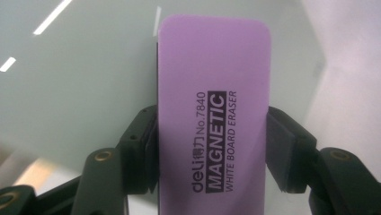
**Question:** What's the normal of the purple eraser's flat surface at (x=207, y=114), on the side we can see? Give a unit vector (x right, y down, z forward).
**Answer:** [0.10, -0.04, -0.99]

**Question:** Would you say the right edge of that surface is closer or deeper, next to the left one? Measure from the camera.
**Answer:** Deeper.

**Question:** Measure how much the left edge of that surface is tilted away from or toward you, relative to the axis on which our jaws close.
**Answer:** Toward by 6 degrees.

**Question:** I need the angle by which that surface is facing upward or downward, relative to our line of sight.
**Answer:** 0 degrees.

